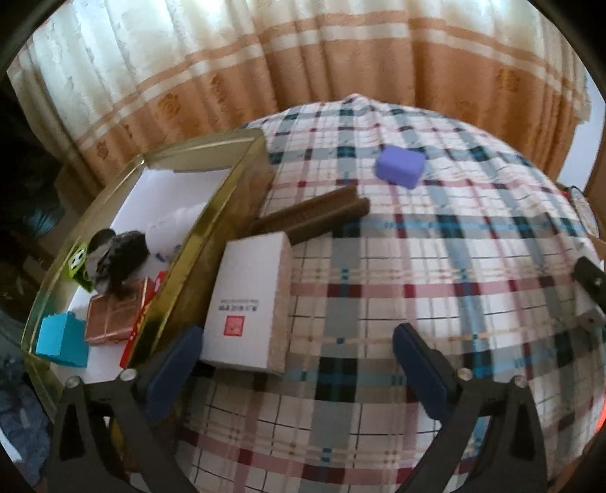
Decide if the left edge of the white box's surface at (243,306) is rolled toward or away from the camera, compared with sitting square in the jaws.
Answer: Away
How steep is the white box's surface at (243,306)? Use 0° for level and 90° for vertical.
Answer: 2°
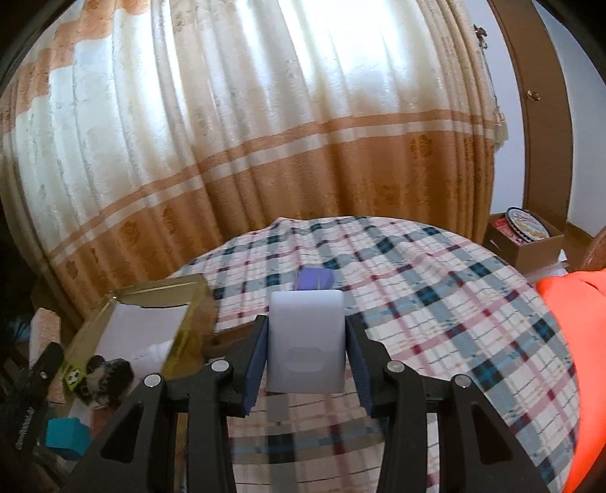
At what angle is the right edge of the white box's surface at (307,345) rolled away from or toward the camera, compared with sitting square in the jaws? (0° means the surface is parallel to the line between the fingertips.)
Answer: 4° toward
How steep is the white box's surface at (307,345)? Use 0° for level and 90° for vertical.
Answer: 33°
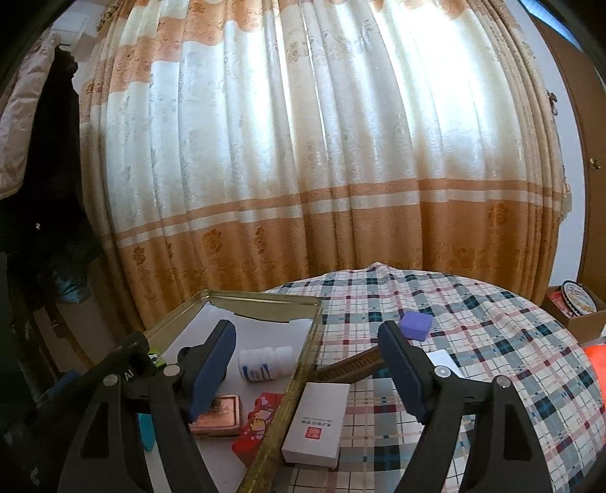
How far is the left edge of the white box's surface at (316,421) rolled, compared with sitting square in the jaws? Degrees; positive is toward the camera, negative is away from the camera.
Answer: -8
